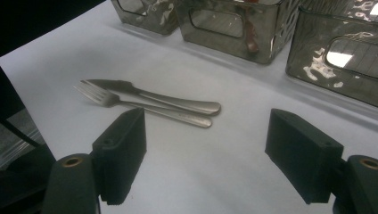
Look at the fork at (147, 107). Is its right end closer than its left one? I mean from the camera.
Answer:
yes
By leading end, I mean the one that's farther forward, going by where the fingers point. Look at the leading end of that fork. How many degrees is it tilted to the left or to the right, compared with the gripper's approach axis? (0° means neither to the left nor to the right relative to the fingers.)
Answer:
left by 64 degrees
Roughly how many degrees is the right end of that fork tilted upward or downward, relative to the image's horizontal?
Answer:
down by 13 degrees
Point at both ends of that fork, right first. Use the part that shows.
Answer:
(211, 123) and (73, 90)
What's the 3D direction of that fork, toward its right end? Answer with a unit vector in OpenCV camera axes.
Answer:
(0.90, 0.19, -0.39)
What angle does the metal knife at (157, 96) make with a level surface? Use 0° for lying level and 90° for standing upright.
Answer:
0 degrees
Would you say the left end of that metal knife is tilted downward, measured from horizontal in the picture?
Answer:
no
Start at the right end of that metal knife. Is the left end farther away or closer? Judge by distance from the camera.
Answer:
farther away
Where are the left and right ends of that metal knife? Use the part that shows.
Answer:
(87, 78) and (219, 113)
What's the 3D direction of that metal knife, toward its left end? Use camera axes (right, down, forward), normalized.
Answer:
(-0.87, -0.24, 0.43)
